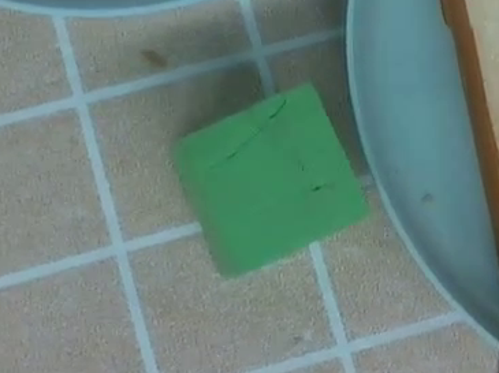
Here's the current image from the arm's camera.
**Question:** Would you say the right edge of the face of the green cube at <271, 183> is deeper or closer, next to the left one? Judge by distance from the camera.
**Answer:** Deeper

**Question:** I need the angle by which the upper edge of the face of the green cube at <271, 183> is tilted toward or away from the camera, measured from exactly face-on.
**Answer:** 4 degrees away

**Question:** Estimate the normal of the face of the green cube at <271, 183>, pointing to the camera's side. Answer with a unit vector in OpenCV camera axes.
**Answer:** [0.14, -0.07, -0.99]

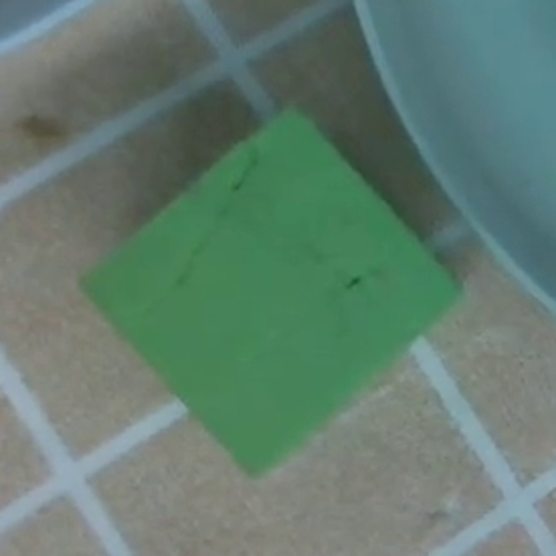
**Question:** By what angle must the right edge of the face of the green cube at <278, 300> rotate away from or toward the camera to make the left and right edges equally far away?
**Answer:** Turn it 3 degrees away from the camera

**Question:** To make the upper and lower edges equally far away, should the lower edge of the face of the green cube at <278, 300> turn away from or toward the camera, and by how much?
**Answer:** 0 degrees

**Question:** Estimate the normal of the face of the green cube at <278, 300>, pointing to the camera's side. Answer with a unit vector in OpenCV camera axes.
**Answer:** [-0.06, -0.02, -1.00]

